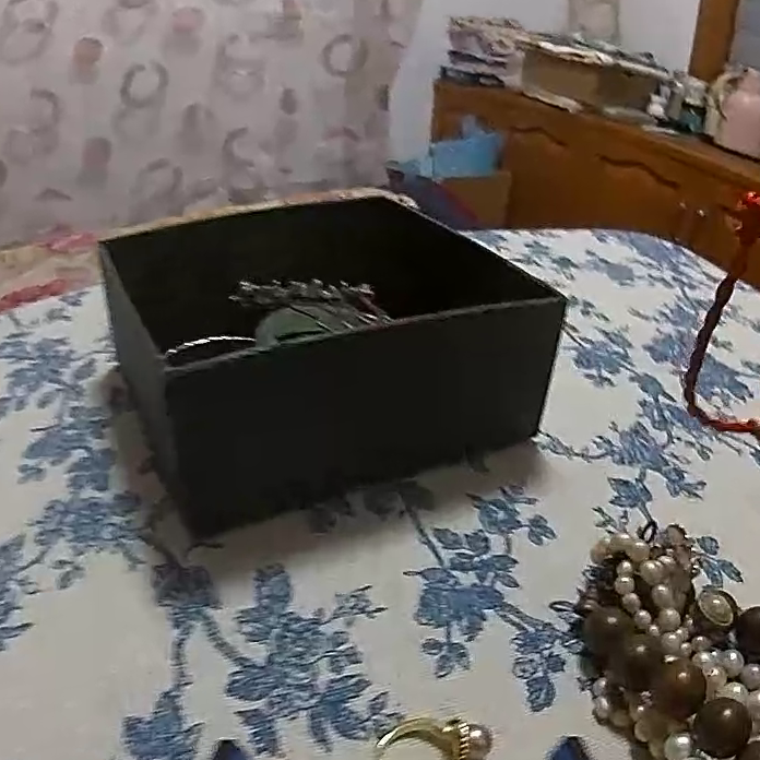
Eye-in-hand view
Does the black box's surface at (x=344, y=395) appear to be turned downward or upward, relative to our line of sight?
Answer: Downward
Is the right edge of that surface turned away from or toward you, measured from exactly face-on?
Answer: Away from me
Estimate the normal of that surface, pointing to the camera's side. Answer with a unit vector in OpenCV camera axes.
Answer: [0.46, 0.49, -0.74]
